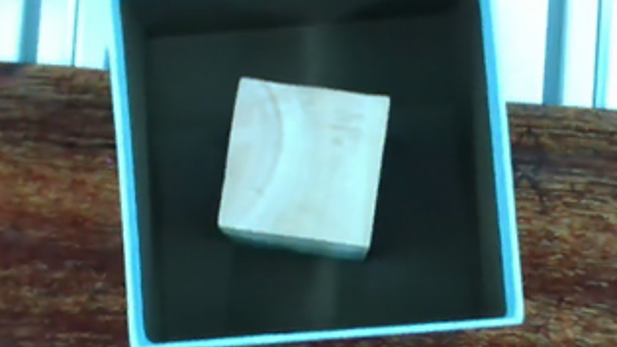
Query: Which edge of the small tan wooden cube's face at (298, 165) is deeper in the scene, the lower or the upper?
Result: the upper edge
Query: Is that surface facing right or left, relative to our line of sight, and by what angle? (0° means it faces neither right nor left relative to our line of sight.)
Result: left by 1 degree
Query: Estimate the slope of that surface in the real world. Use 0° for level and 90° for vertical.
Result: 1 degree
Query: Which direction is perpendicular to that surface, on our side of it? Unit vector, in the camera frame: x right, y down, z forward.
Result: (-0.01, -0.20, -0.98)
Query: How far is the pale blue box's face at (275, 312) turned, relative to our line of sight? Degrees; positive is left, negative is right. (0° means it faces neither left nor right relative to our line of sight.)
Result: 2
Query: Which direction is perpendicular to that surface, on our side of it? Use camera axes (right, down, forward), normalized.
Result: (0.01, -0.18, -0.98)
